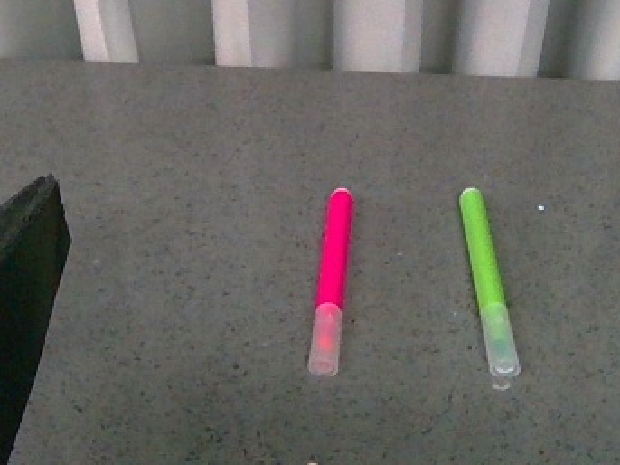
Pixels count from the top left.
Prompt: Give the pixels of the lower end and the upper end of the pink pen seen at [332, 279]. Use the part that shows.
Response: [322, 375] and [342, 188]

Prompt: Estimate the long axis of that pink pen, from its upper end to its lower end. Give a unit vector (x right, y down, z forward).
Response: x=-0.11, y=0.71, z=-0.70

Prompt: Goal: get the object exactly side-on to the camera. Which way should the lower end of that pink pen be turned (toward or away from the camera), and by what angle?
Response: Turn it away from the camera by 42 degrees.

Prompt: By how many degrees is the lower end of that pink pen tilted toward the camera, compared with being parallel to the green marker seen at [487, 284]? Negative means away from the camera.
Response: 0

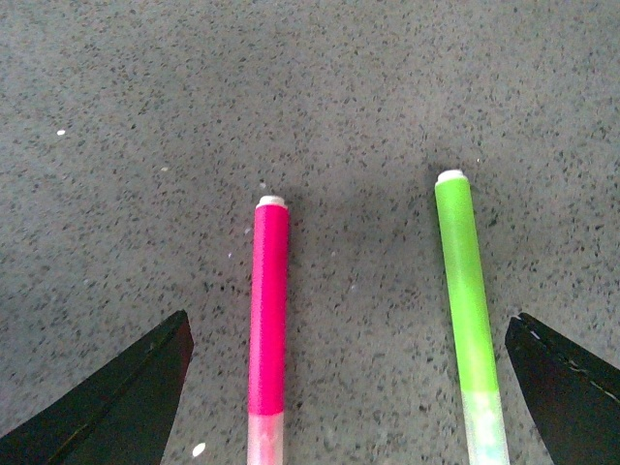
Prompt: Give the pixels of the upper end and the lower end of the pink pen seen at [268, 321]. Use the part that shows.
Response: [273, 196] and [264, 464]

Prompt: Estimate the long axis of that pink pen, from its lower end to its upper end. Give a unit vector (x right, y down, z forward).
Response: x=0.01, y=-0.97, z=0.25

